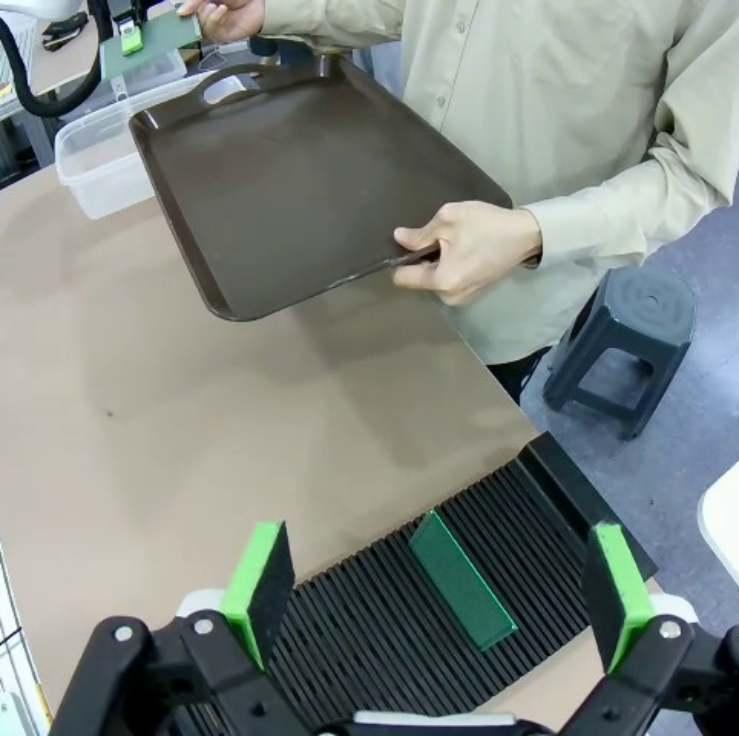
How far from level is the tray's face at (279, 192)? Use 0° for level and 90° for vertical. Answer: 3 degrees
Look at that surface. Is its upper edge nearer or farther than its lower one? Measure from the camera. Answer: farther
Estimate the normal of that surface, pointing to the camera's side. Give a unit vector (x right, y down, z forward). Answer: [0.04, -0.57, -0.82]
